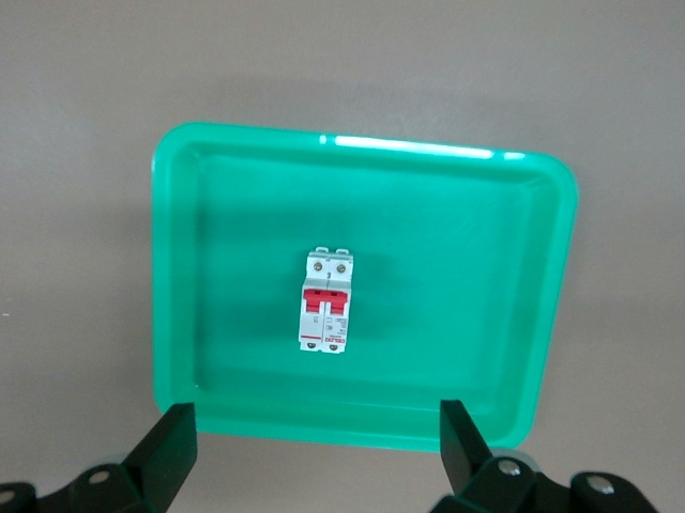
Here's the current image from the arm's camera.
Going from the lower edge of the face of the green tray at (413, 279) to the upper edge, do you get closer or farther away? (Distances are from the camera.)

closer

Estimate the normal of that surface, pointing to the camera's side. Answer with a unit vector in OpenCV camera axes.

x=-0.03, y=0.21, z=-0.98

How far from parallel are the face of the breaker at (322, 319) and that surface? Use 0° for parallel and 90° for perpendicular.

7 deg

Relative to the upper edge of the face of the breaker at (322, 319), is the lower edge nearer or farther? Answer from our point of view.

farther

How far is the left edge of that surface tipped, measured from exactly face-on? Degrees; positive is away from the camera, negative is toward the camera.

2

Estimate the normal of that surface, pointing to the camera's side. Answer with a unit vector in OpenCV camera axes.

x=0.01, y=0.31, z=-0.95

